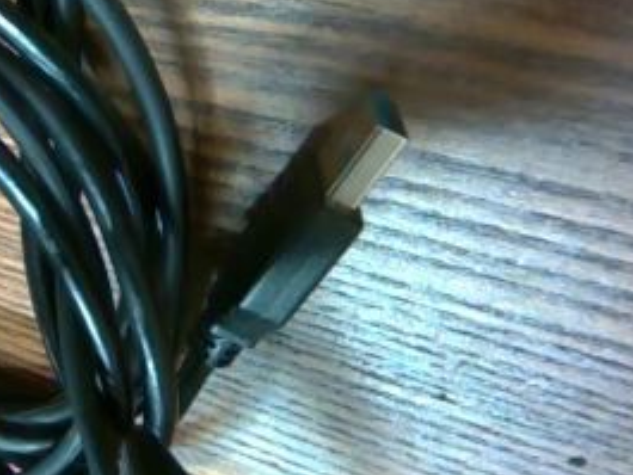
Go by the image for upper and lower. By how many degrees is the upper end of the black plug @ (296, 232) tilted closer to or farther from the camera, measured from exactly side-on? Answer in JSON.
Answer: {"direction": "closer", "degrees": 15}
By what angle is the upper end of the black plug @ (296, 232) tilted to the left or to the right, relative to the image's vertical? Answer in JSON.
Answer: {"direction": "right", "degrees": 33}
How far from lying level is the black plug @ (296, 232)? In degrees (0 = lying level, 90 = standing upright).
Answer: 18 degrees
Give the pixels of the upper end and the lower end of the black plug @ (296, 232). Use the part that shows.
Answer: (383, 96) and (212, 363)
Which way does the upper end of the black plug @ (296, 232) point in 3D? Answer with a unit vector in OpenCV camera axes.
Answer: [0.51, -0.82, -0.25]
